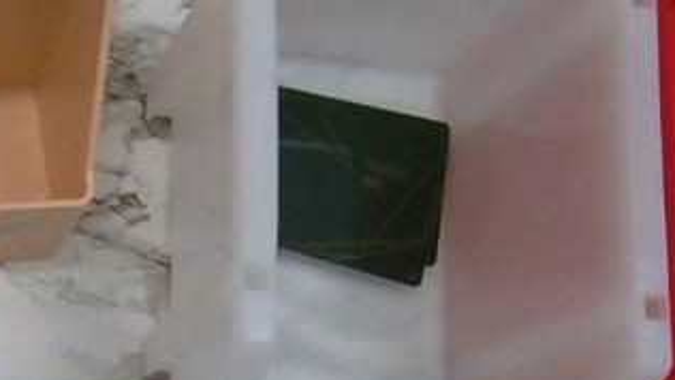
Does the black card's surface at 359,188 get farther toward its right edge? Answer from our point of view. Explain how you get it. Normal (right, down, forward): x=0.45, y=-0.37, z=-0.81
Result: Yep
